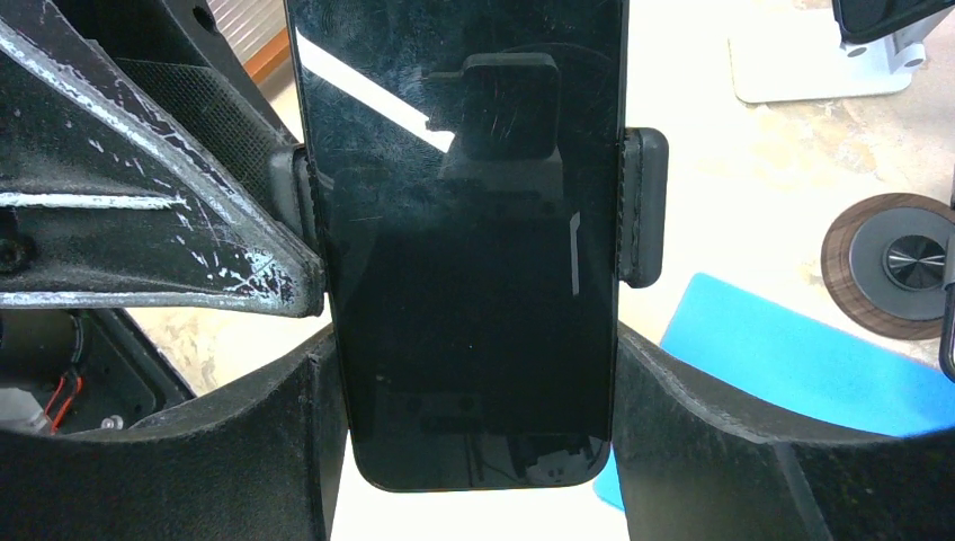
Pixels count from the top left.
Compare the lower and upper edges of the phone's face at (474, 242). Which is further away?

the lower edge

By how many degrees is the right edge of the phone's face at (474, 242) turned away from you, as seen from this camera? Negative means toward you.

0

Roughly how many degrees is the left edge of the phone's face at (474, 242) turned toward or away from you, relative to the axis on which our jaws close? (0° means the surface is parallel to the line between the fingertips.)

1° toward me

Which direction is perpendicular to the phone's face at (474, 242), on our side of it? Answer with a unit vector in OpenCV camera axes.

(0.00, 0.28, -0.96)

